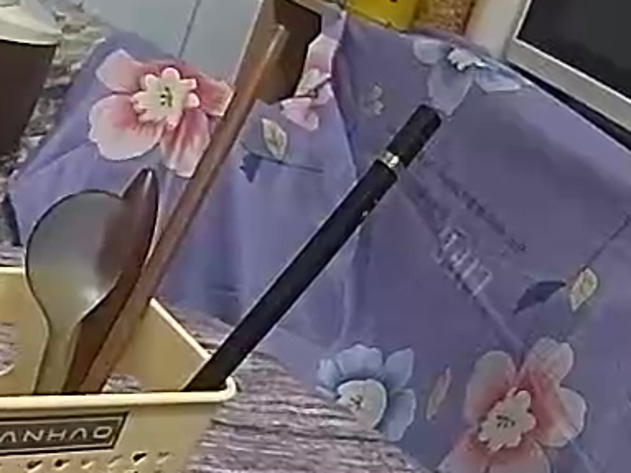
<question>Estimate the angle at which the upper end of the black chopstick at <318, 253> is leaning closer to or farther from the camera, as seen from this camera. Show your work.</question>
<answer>Ends: upper <436, 108>; lower <195, 395>
Axis, lower to upper (right, down, forward): (0.65, -0.76, 0.08)
Result: farther by 4 degrees</answer>
